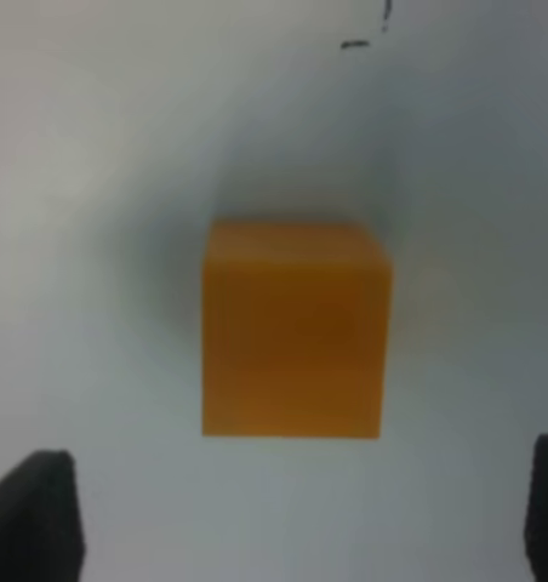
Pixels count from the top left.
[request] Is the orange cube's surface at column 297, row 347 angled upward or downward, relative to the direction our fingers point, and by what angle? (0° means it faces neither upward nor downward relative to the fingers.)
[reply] 6 degrees up
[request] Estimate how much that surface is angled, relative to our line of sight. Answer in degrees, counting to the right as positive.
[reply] 4
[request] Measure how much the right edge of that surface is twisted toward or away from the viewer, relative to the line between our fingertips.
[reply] 1 degree away
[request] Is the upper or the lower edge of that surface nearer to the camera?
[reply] upper
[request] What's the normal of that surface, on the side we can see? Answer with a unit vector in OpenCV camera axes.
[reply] x=0.03, y=0.27, z=-0.96
